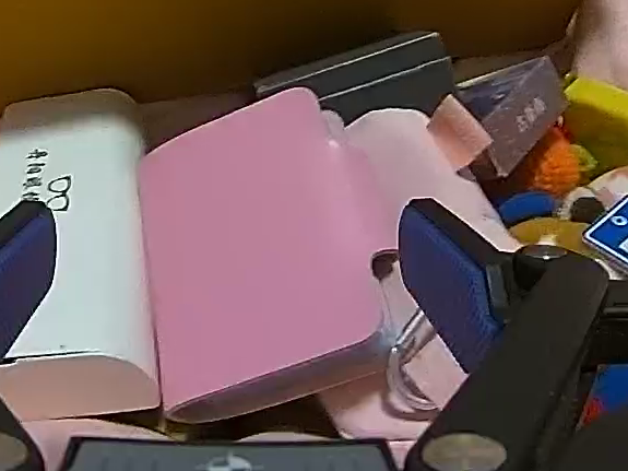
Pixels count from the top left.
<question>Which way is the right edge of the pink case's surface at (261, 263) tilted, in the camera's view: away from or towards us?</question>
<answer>towards us</answer>
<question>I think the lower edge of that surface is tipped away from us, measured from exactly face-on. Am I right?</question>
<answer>no</answer>
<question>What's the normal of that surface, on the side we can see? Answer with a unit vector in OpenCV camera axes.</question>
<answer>[-0.37, -0.47, -0.80]</answer>
